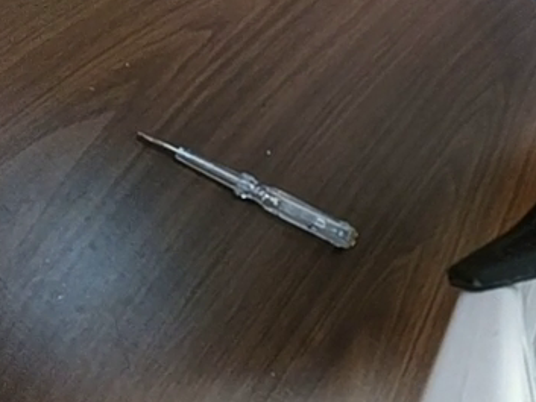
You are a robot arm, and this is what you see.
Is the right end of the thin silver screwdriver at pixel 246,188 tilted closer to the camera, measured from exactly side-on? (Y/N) N
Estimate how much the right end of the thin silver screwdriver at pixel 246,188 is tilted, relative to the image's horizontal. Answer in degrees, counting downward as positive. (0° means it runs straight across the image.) 27
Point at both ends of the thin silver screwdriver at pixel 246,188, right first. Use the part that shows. 356,241 and 138,132
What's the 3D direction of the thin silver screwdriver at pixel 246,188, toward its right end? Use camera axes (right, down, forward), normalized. x=0.88, y=0.43, z=0.20
